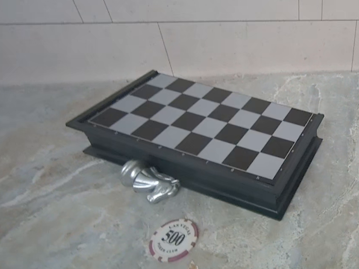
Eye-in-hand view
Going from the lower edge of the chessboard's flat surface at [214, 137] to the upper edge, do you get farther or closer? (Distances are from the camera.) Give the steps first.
Normal (right, down, forward): [-0.25, -0.76, -0.59]
Result: farther
